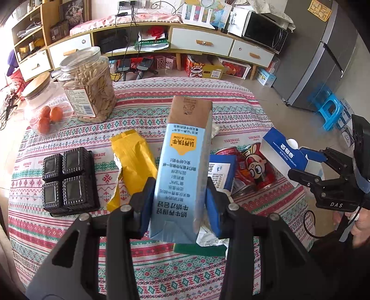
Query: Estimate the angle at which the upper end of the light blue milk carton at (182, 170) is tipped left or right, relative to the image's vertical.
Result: 8 deg right
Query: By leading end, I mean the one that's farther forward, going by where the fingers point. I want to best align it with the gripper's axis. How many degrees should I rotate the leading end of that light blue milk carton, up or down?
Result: turn it 59 deg down
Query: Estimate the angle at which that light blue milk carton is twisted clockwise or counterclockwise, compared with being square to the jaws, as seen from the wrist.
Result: 10 deg clockwise
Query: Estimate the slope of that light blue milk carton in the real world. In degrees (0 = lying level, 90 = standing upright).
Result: 18 deg
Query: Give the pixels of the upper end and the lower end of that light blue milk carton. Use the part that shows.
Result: (192, 98) and (171, 242)
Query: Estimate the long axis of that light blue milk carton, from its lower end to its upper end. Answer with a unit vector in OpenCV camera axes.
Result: (0.14, -0.96, 0.25)
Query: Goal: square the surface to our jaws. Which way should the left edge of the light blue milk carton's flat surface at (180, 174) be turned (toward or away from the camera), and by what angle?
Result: turn it 1 deg away from the camera
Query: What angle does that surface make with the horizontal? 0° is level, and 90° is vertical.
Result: 18 deg
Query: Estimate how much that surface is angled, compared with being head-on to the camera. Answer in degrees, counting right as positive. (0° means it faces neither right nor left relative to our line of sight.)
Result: 3
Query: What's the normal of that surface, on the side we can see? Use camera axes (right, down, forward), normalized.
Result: (0.08, -0.24, -0.97)
